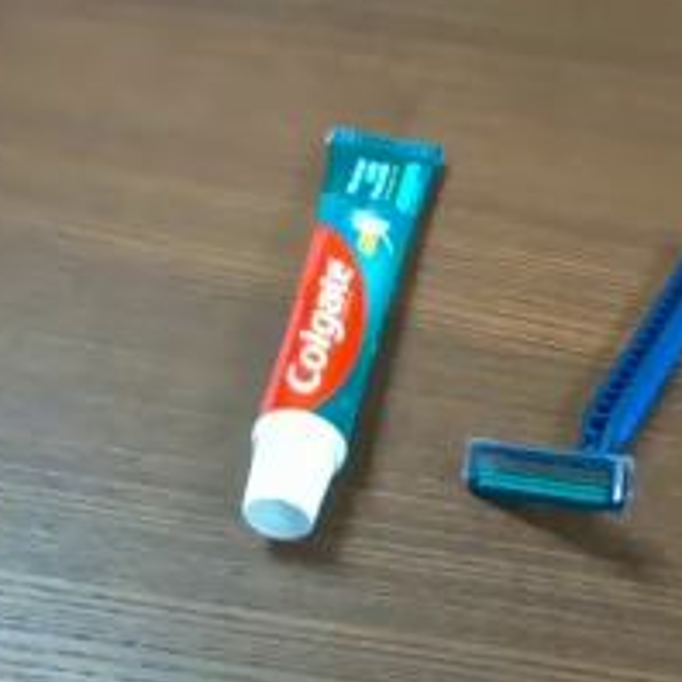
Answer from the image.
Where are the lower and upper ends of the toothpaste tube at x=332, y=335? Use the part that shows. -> x=268, y=537 and x=397, y=132
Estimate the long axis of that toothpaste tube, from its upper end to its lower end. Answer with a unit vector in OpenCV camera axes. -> x=-0.21, y=0.69, z=-0.69
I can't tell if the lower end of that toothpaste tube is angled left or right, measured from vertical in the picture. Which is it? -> left
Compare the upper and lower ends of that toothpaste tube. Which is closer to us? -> the lower end
